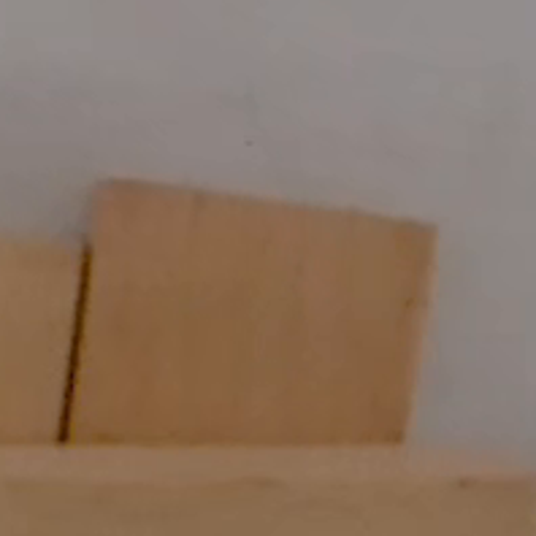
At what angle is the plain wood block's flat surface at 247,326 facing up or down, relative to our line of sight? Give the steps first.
Normal (right, down, forward): x=0.12, y=0.02, z=-0.99
Result: 3° down.

